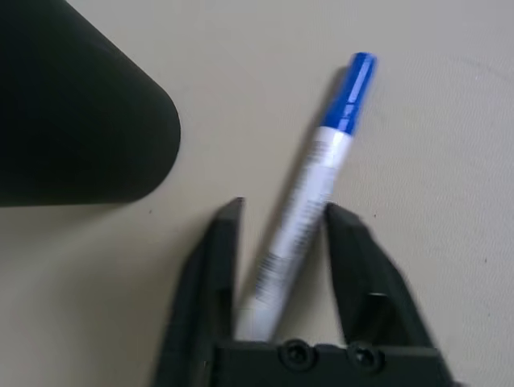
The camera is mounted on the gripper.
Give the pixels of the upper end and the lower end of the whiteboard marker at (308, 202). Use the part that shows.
(369, 54) and (248, 344)
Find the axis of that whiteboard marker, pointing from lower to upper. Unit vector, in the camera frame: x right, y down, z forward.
(0.37, -0.92, -0.07)
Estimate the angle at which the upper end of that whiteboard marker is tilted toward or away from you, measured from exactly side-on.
Toward by 3°.
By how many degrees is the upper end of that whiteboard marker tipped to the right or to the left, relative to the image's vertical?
Right by 23°.
